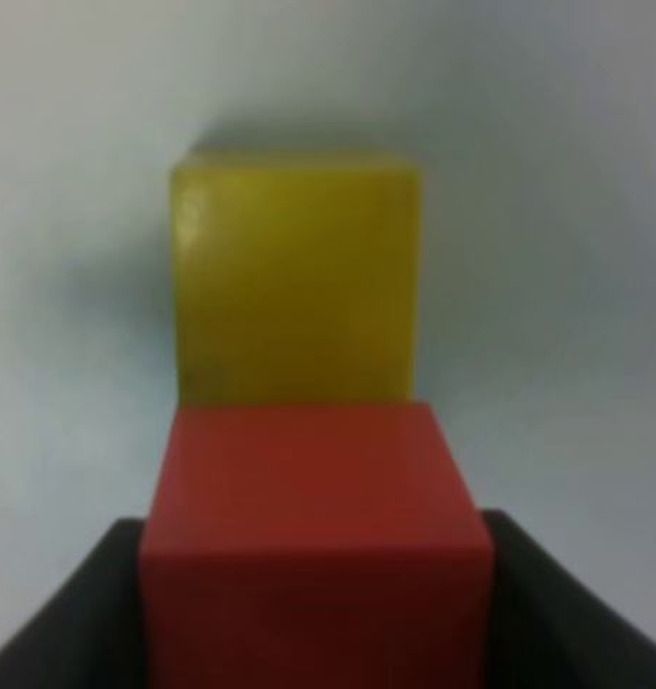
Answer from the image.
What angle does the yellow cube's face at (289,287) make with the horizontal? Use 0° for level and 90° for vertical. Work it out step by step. Normal (right, down, forward): [0.09, 0.28, -0.96]
Up: [0.06, 0.26, -0.96]
Result: 2°.
